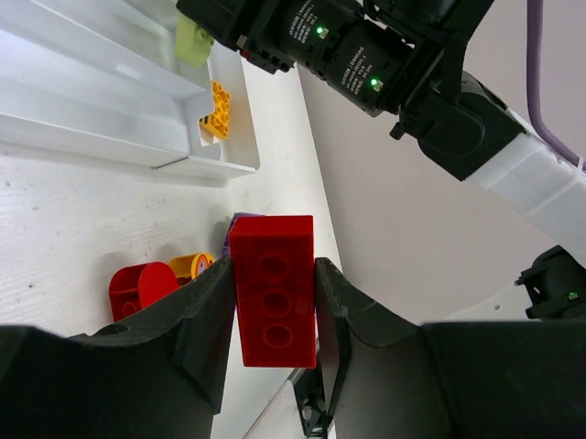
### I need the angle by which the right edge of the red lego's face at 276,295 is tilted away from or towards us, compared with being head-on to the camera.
Towards by 6°

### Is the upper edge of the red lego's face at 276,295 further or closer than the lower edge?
Closer

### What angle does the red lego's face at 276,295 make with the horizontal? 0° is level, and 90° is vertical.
75°

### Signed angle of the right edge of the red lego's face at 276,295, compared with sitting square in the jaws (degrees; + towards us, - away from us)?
2

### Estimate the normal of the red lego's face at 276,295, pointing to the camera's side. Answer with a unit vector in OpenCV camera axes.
x=-0.05, y=0.33, z=-0.94

